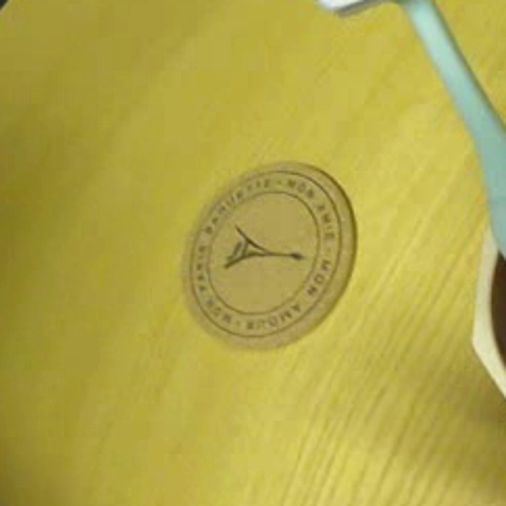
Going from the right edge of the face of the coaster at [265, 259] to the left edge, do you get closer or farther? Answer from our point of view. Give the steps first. Normal (right, down, forward): (-0.58, -0.33, -0.74)
Result: farther
